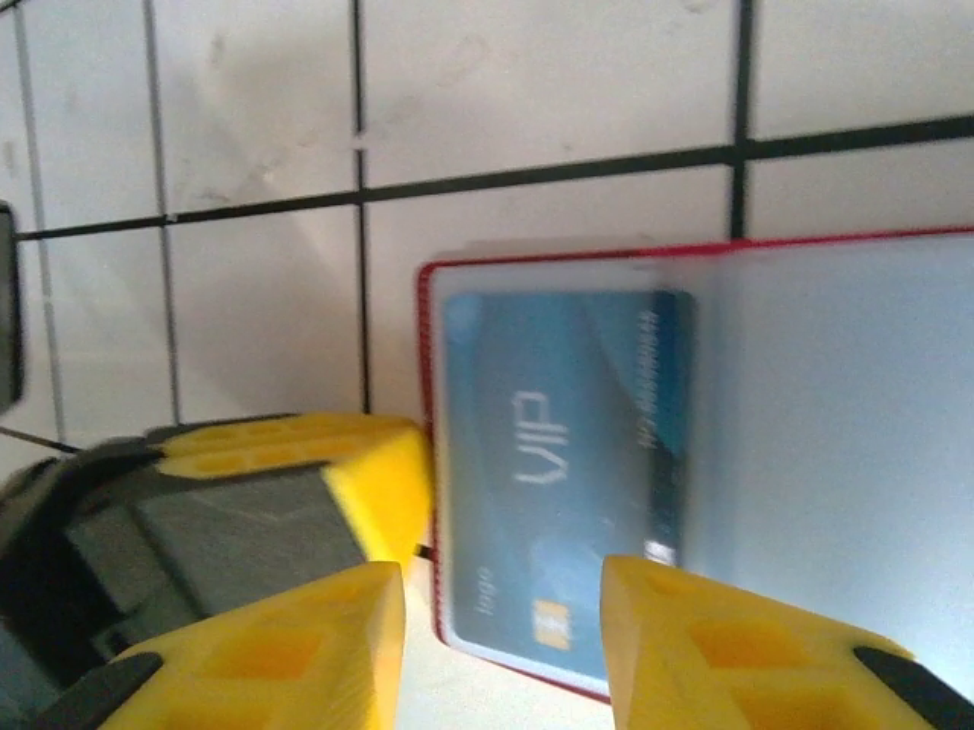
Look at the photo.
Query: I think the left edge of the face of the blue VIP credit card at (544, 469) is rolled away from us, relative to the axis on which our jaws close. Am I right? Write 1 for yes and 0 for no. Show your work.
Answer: Normal (right, down, forward): x=-0.48, y=0.12, z=-0.87
Line between the fingertips: x=1.00, y=-0.02, z=-0.01
Result: 1
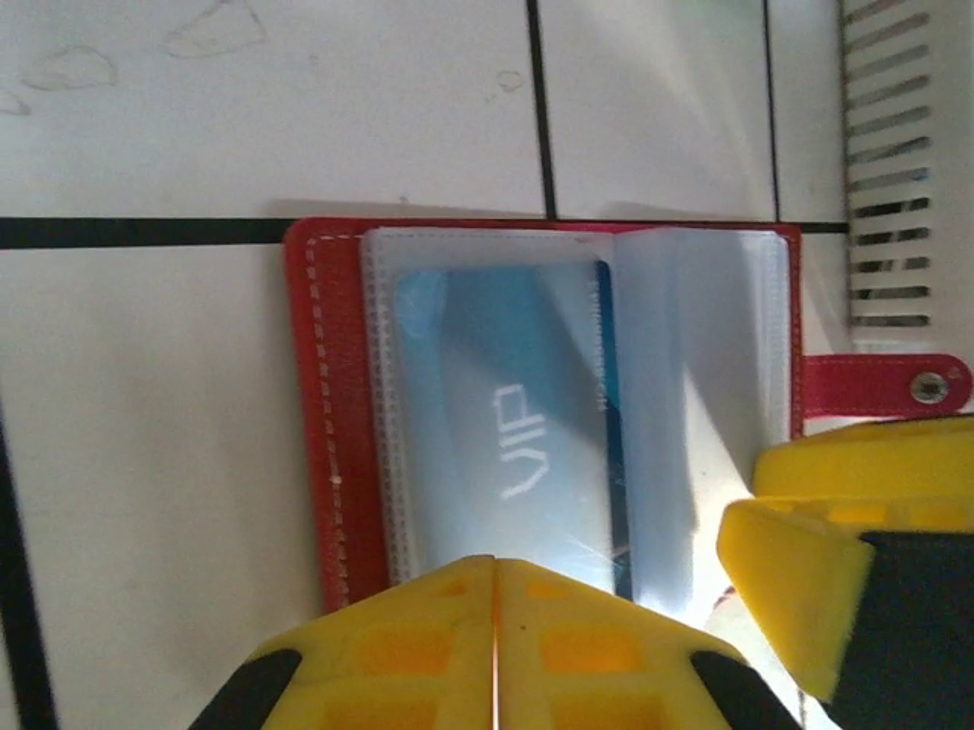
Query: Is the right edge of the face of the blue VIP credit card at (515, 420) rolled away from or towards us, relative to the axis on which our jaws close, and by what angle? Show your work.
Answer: Normal (right, down, forward): x=0.63, y=0.00, z=-0.77
Line between the fingertips: x=1.00, y=0.00, z=0.00
Result: away by 40 degrees
